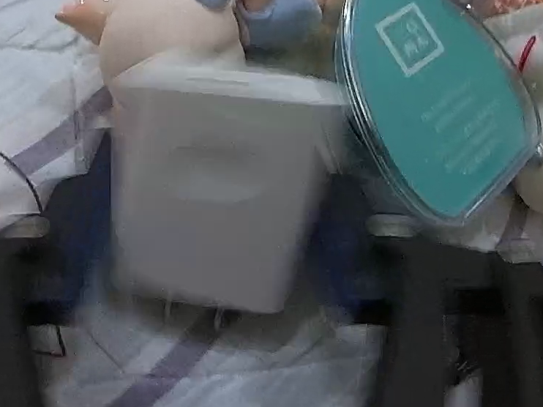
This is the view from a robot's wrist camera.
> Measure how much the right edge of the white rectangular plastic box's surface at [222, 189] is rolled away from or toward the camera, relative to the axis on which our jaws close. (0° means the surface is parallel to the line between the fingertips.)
4° toward the camera.
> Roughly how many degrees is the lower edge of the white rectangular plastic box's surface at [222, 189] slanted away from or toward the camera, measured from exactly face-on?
20° away from the camera.
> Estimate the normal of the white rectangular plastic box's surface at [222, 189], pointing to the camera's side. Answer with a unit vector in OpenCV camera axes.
[0.09, 0.37, -0.92]
